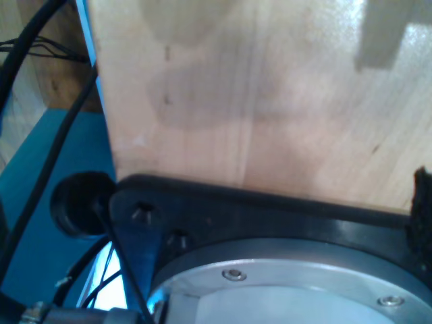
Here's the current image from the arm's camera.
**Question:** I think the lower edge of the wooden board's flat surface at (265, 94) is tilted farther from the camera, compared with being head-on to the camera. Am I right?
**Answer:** yes

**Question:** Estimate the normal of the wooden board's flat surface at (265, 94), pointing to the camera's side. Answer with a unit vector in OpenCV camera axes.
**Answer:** x=-0.14, y=0.70, z=-0.70

